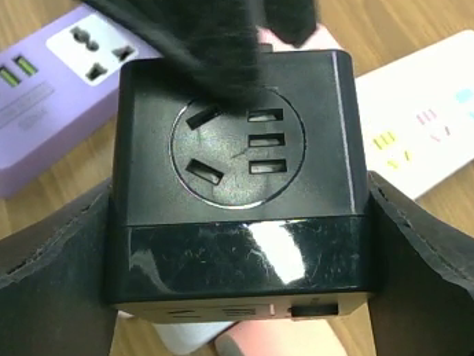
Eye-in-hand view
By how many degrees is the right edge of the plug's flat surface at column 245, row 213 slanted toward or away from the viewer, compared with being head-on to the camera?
Toward the viewer by 3°.

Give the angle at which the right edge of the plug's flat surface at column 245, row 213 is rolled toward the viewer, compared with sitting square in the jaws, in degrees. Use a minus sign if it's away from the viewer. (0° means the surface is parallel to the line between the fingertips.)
0

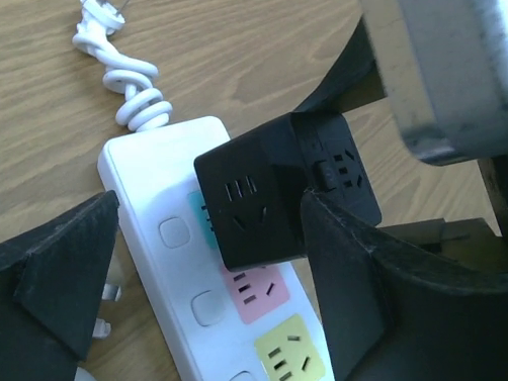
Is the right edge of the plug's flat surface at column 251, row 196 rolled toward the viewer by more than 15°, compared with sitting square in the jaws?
Yes.

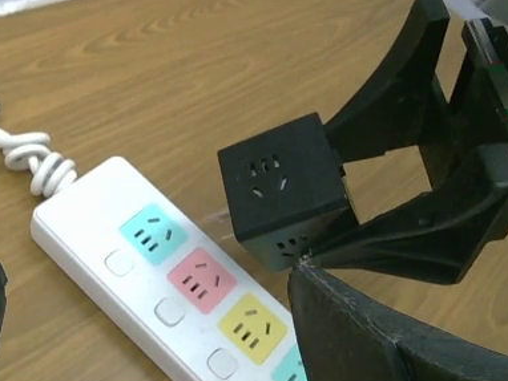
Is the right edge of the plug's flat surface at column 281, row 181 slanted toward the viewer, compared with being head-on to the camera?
Yes.

